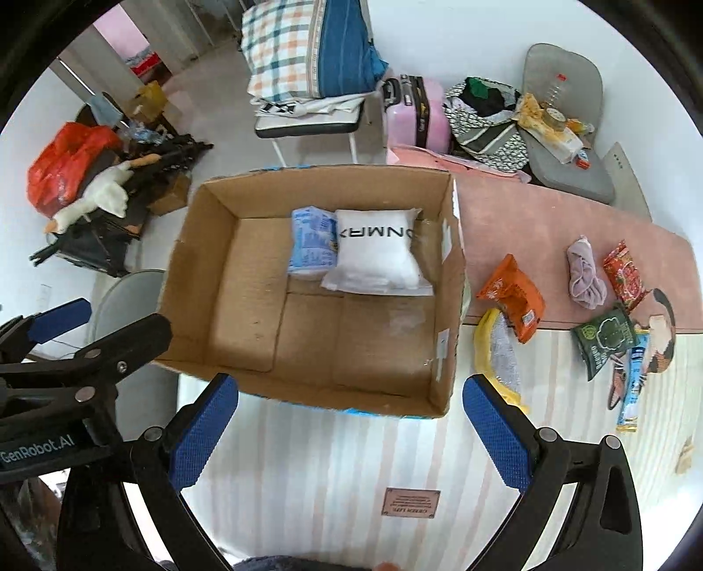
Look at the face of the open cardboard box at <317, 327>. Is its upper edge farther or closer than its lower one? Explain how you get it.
Normal (right, down, forward): x=-0.15, y=-0.28, z=-0.95
Result: farther
